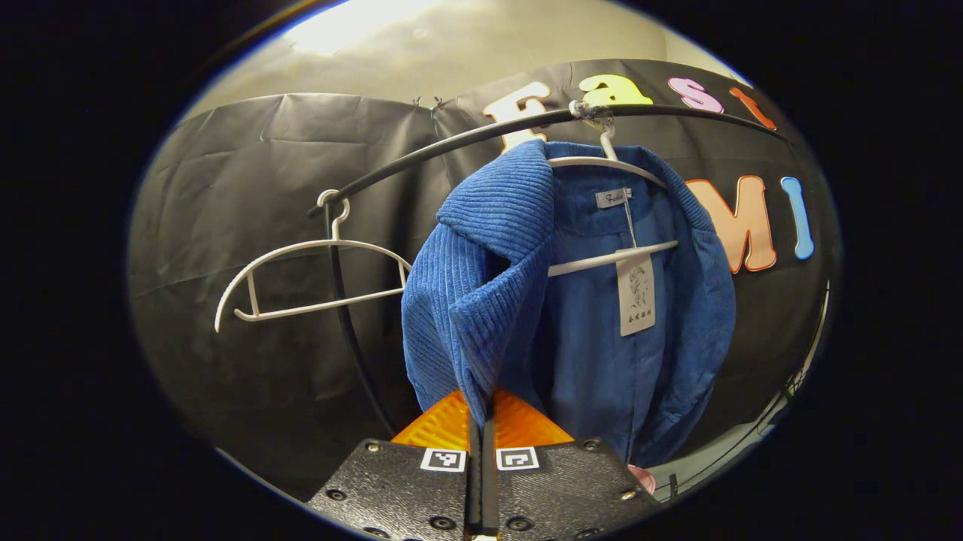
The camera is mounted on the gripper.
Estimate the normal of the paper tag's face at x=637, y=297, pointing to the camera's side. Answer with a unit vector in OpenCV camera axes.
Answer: [0.01, 0.03, -1.00]
